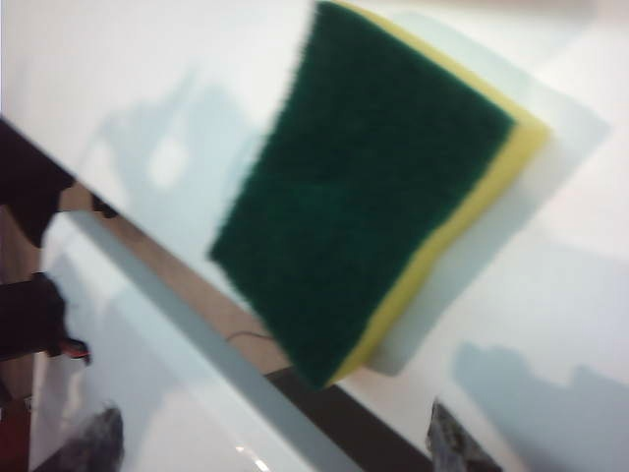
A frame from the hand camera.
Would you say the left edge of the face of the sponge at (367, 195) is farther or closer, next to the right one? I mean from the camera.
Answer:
farther
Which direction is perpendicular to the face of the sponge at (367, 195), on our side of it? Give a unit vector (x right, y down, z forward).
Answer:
[-0.68, 0.09, -0.73]
